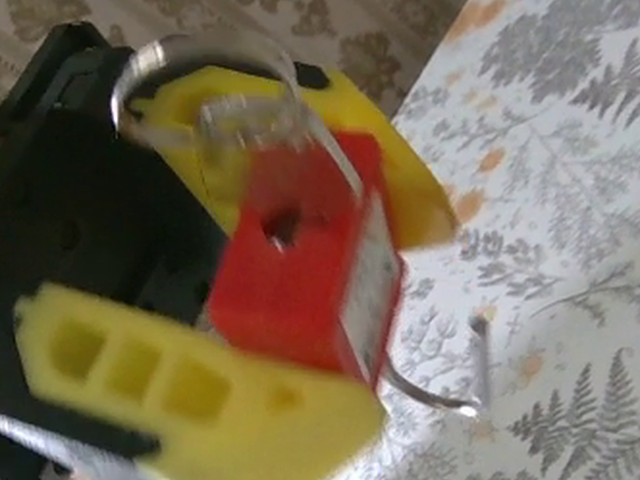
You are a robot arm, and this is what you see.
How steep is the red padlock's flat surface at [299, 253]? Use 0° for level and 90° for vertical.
41 deg
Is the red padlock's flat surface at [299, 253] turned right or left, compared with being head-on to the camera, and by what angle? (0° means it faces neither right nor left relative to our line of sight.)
14 deg left
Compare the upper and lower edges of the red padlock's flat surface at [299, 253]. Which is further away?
upper
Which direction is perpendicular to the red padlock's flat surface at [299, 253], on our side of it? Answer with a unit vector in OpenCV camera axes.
x=-0.18, y=-0.55, z=-0.81
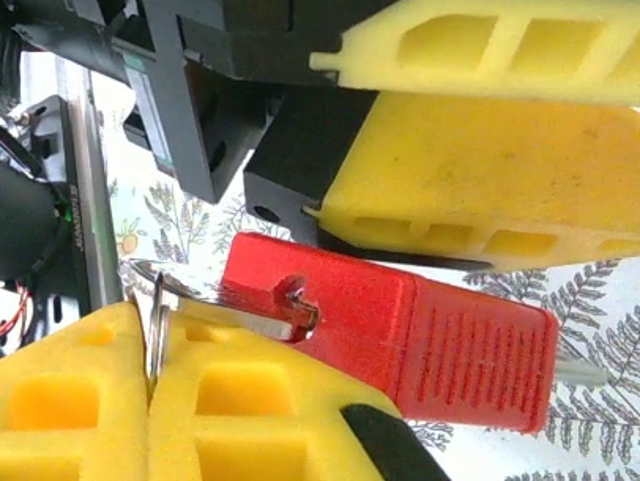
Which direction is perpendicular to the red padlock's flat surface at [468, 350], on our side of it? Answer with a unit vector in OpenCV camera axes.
x=0.70, y=0.15, z=-0.70
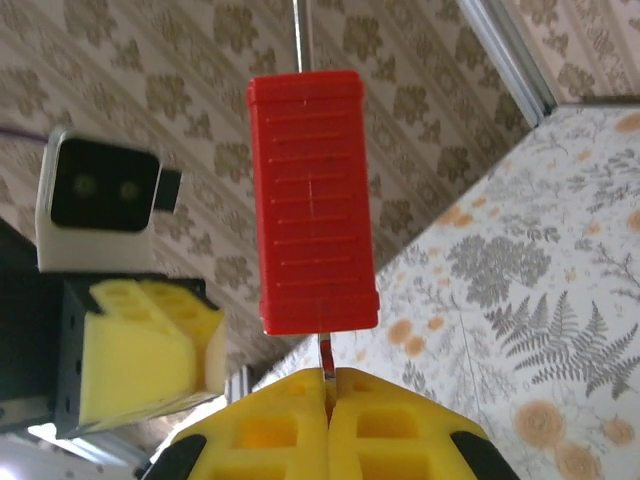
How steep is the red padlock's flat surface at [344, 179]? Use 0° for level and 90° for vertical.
70 deg
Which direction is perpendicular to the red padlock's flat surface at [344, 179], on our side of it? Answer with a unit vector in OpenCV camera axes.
x=0.09, y=-0.04, z=-1.00
